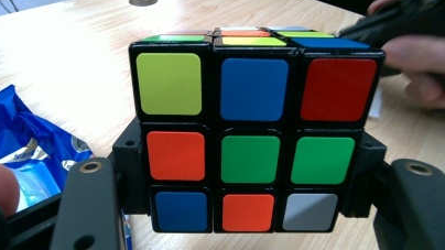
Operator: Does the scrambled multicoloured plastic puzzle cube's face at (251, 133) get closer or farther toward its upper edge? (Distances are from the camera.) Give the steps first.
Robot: Normal (right, down, forward): [0.00, 0.38, -0.92]
Result: closer
